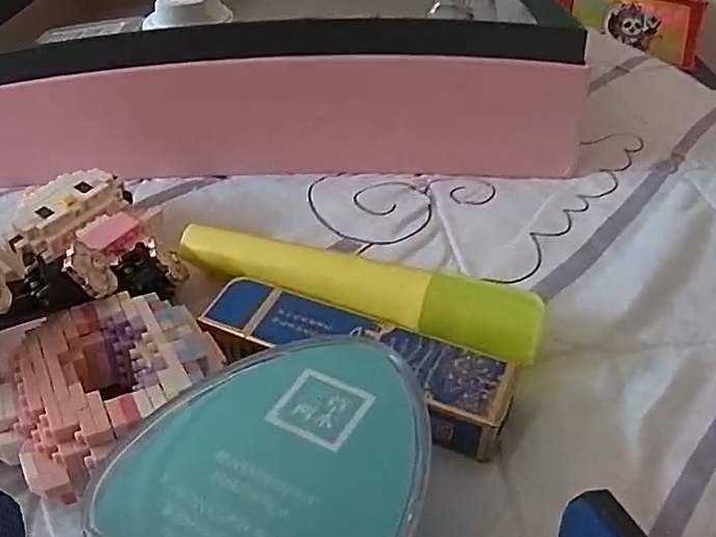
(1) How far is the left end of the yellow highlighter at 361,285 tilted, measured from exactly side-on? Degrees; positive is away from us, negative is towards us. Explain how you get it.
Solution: Ends: left 180,239; right 541,334
Axis, right to left (right, down, forward): x=-0.92, y=-0.23, z=0.32
Result: 19
